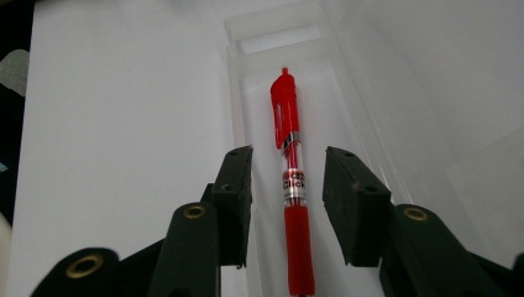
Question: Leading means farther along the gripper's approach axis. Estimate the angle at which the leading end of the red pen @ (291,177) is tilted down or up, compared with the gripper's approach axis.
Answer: up by 43 degrees

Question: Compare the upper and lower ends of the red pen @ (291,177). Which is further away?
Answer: upper

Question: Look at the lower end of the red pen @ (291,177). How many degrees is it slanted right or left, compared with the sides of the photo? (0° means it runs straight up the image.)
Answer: right by 6 degrees

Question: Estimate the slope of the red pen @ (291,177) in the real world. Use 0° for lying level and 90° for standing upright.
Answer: 0 degrees

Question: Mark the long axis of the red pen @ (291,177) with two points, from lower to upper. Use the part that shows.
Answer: (304,296) and (280,69)

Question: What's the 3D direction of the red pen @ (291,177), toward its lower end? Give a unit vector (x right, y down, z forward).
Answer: [0.04, 0.88, -0.48]

